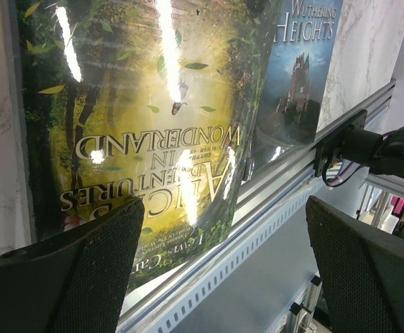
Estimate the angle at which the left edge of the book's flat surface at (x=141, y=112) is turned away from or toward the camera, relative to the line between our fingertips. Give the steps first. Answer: Normal (right, down, forward): [0.67, 0.37, -0.64]
Line between the fingertips: [1.00, -0.01, -0.09]
Result: 47° toward
